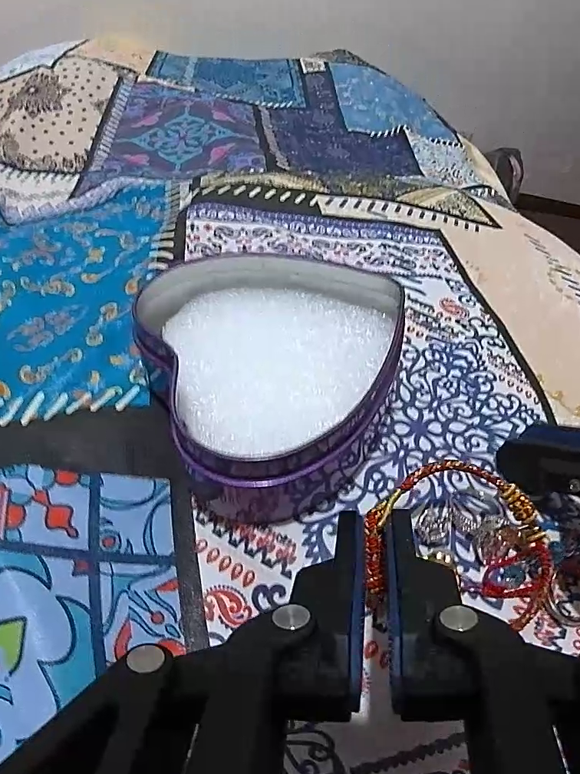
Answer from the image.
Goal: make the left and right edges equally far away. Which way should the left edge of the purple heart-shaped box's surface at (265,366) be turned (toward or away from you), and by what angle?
Turn it 3° toward me

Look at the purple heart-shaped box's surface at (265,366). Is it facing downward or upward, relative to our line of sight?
Up

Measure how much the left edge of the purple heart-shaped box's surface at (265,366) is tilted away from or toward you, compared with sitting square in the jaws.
7° toward

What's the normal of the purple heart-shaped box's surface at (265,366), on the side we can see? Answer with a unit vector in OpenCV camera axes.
(0.00, -0.63, -0.77)

